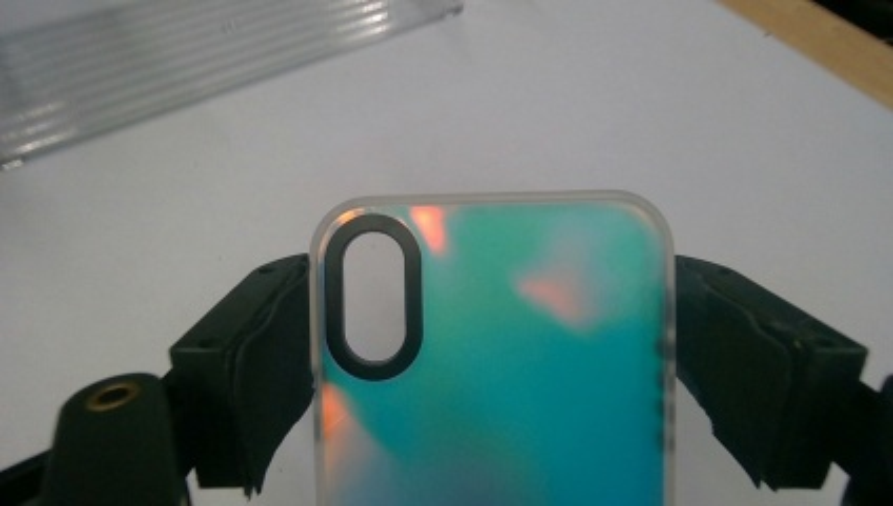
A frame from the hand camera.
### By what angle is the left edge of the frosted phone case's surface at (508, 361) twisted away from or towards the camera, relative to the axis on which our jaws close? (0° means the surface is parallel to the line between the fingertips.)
away from the camera by 1 degree

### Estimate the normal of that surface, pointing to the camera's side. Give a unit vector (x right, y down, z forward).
(0.00, 0.02, -1.00)

